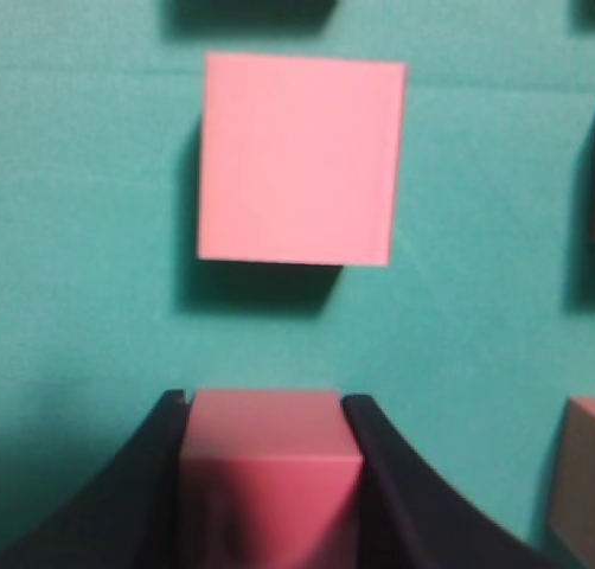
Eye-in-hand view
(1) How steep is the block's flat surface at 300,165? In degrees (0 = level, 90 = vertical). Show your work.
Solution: Normal (right, down, forward): (0.05, 0.19, -0.98)
Up: (0.06, 0.19, -0.98)
Result: 1°
